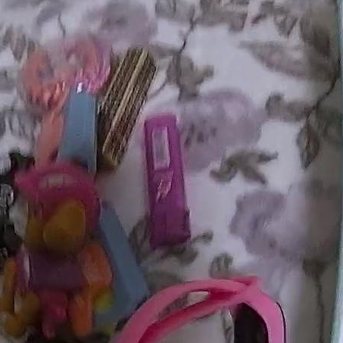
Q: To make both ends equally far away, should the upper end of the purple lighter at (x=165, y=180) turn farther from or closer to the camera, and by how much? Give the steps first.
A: Ends: upper (x=159, y=114); lower (x=170, y=246)
Axis, lower to upper (right, down, forward): x=-0.08, y=-0.82, z=0.57
Result: Turn it closer to the camera by 34°.
